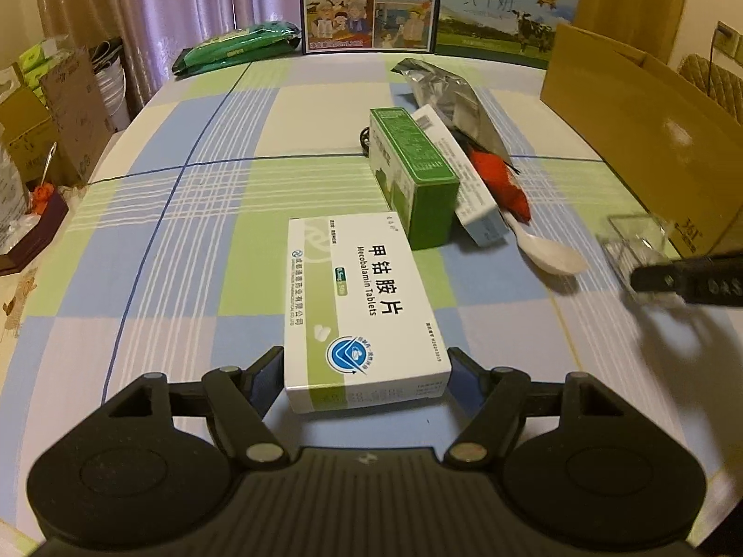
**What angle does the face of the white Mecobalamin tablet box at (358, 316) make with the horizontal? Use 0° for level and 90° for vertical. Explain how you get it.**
Normal (right, down, forward): [0.04, -0.67, -0.74]
Up: [0.03, -0.59, -0.80]
Result: 6 degrees

